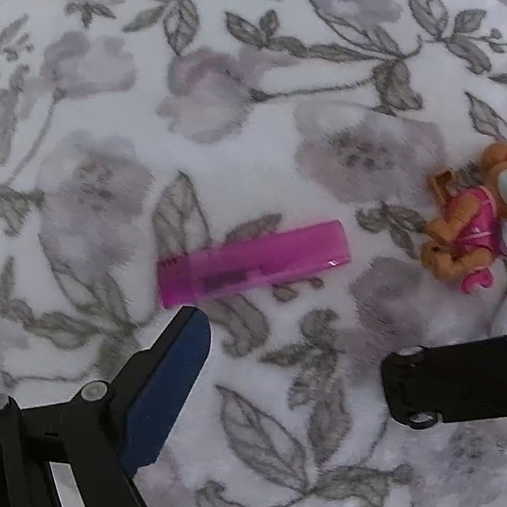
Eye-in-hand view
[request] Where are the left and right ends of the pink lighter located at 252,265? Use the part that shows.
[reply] 157,286 and 347,242
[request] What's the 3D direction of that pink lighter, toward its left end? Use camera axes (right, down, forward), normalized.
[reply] x=-0.97, y=0.23, z=-0.02
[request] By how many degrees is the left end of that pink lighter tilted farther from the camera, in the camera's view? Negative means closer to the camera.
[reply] -1
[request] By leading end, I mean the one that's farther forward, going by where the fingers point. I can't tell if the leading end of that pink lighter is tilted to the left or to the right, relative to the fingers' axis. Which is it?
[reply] right
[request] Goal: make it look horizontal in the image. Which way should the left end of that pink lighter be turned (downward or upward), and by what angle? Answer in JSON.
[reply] {"turn": "up", "degrees": 13}
